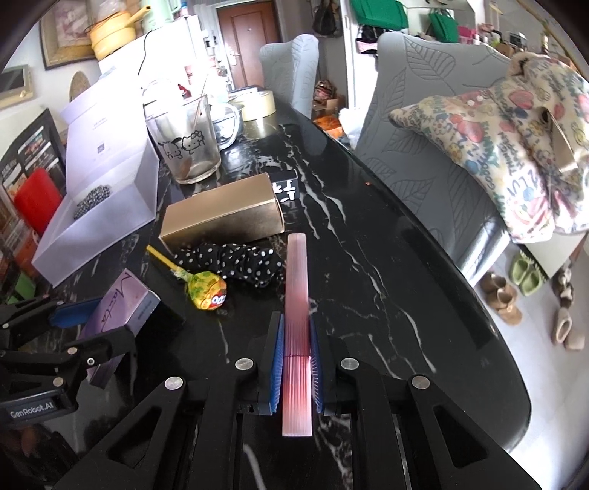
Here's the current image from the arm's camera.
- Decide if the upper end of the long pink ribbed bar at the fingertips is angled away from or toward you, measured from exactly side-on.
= away from me
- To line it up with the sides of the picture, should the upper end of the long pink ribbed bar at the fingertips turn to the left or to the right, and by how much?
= turn it to the right by 1°
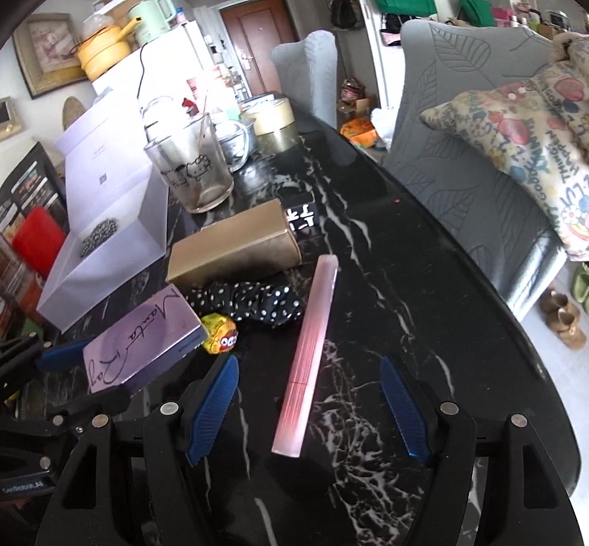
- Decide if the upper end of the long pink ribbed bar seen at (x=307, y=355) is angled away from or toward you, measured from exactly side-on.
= away from me
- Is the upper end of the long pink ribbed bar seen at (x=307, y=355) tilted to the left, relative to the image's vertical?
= no
